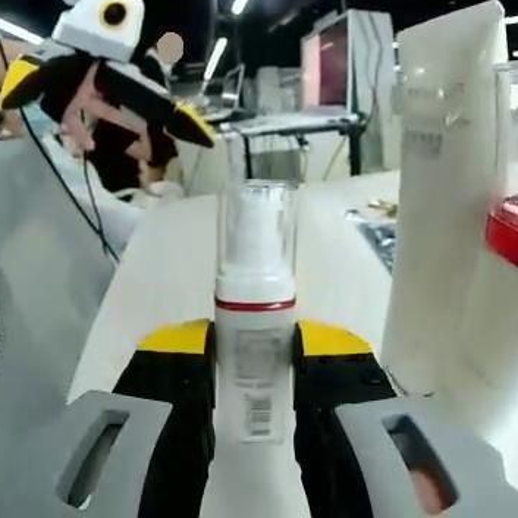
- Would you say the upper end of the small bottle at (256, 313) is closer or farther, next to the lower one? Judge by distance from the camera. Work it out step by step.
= Ends: upper (256, 181); lower (256, 442)
Axis, lower to upper (right, down, forward): [0.00, -0.98, -0.18]
Result: Closer.
